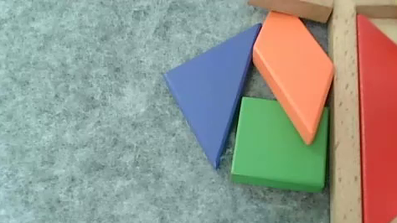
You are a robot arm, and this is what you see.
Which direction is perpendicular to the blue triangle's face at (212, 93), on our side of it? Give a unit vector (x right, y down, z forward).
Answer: (-0.09, -0.42, -0.90)
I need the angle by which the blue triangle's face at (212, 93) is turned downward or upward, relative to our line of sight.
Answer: Up by 27 degrees
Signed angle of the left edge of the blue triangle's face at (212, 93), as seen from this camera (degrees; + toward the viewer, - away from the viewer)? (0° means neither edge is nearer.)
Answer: -4
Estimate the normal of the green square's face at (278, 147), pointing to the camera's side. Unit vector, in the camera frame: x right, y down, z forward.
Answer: (-0.05, -0.48, -0.88)
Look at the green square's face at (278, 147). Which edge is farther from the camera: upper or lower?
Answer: Upper
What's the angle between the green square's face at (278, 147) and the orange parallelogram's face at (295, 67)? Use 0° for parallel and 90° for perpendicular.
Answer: 6 degrees
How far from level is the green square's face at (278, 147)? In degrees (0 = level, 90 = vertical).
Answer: 5 degrees
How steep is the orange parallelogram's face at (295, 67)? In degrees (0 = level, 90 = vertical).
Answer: 8 degrees
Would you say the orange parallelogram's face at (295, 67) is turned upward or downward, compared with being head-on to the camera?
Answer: Up
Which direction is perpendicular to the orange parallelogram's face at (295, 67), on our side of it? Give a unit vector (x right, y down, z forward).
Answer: (-0.12, -0.54, -0.84)
